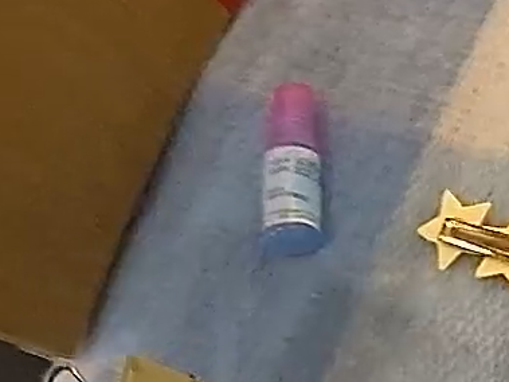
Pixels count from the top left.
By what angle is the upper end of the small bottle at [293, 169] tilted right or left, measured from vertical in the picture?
1° right
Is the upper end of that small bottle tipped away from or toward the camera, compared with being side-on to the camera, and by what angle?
31° away
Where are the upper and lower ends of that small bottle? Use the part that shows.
[296, 82] and [293, 256]
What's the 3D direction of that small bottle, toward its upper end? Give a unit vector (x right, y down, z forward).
(0.03, -0.87, 0.49)
